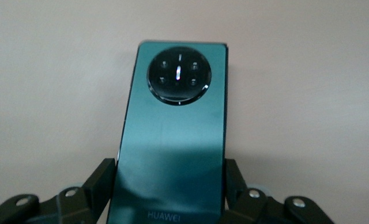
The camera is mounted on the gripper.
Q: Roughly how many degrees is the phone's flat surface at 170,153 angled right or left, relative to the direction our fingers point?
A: 4 degrees left.
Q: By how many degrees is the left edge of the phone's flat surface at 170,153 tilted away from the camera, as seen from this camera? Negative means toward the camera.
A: 7
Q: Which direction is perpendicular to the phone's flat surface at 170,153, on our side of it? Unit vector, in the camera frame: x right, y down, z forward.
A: (-0.07, -0.22, -0.97)
